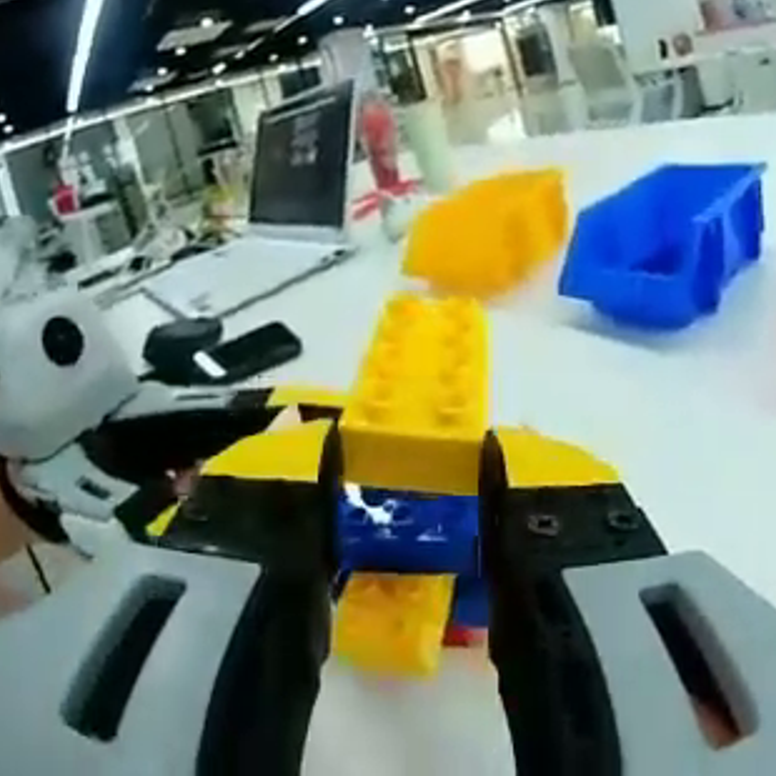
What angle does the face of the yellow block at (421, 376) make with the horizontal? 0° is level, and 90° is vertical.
18 degrees.
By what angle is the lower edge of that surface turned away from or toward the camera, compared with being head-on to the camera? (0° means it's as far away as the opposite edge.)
51 degrees toward.
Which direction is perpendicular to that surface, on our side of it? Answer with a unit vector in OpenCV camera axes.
x=0.00, y=-0.76, z=-0.65
